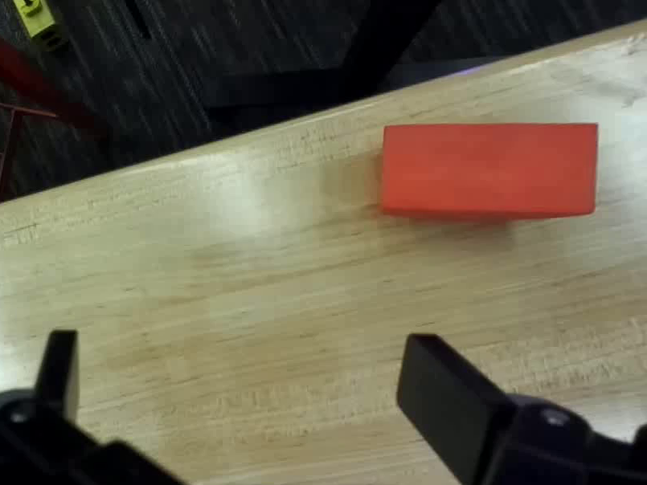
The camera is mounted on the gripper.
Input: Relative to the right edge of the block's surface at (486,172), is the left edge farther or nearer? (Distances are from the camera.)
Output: nearer
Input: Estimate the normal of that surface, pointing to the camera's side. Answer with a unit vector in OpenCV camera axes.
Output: (0.11, -0.07, -0.99)
